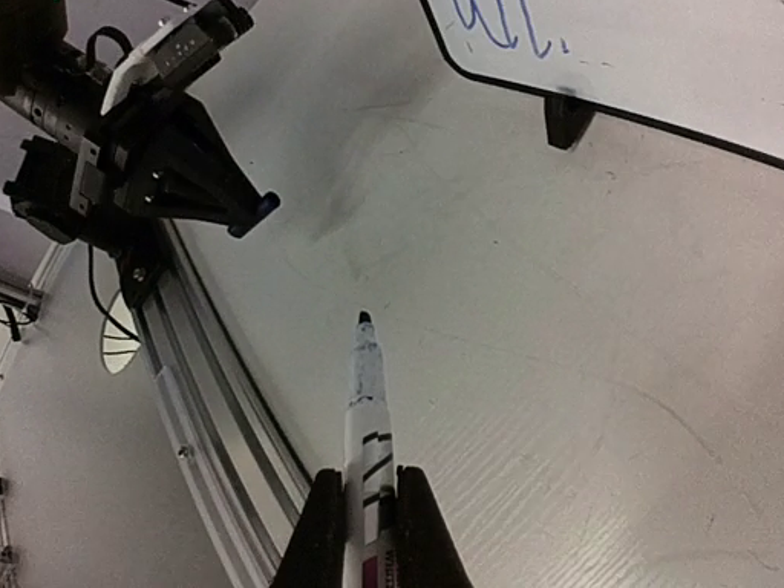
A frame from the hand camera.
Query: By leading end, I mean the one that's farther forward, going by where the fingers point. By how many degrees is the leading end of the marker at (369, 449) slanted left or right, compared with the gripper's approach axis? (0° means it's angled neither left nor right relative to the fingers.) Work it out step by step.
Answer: Ends: upper (367, 311); lower (370, 587)
Axis, lower to upper (right, down, forward): (-0.04, -0.60, 0.80)
Fingers: (-0.03, -0.56, 0.83)
Result: 1° left
